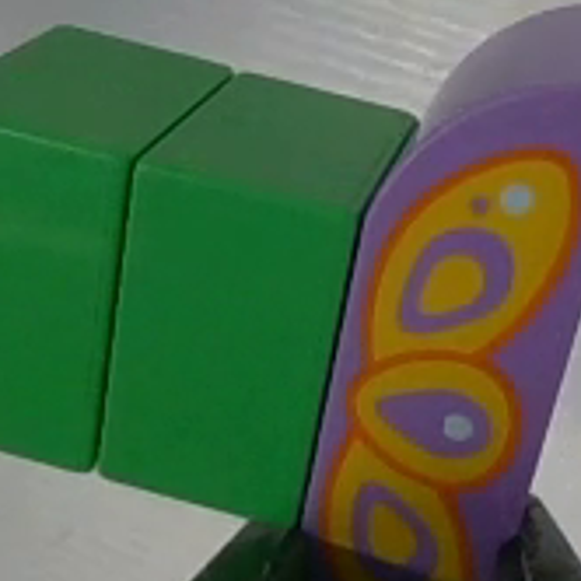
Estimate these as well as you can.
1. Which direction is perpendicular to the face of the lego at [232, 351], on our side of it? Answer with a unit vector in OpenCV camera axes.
x=-0.23, y=0.40, z=-0.88
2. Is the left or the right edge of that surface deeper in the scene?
The left edge
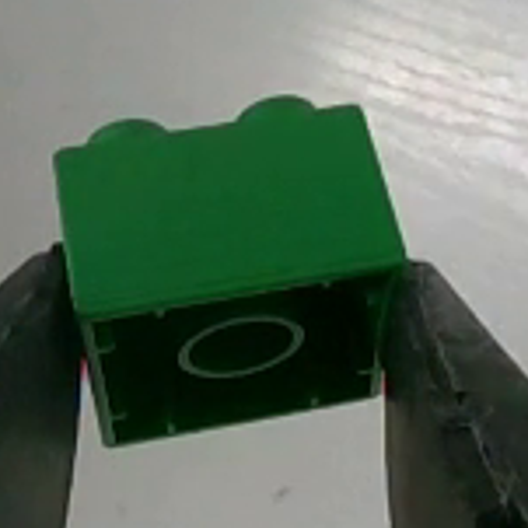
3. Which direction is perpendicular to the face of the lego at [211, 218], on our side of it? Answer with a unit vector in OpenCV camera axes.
x=0.02, y=-0.47, z=-0.88
